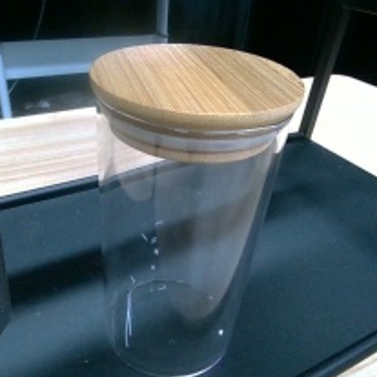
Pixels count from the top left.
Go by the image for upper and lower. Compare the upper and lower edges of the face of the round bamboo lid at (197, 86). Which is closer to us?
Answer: The lower edge.
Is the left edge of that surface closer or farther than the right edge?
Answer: Closer.
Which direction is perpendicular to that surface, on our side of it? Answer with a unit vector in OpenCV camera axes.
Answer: x=0.11, y=-0.83, z=-0.55
